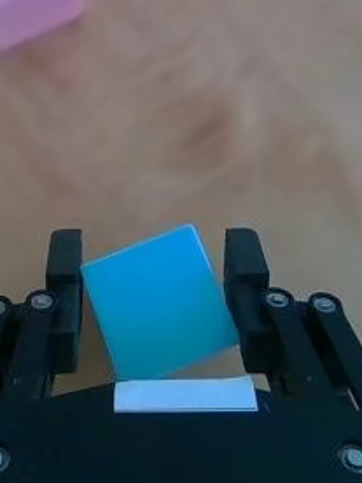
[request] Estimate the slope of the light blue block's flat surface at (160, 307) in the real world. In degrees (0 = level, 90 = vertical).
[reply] 10 degrees.
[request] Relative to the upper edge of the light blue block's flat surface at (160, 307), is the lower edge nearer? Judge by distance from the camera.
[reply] Yes.
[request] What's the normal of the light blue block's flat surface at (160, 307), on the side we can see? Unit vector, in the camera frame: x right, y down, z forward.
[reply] [-0.02, -0.23, -0.97]
